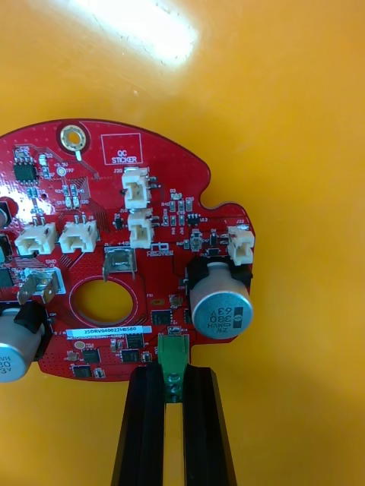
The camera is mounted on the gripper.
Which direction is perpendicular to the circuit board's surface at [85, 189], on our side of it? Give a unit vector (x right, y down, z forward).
[0.07, 0.43, -0.90]
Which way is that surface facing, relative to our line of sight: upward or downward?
Down.
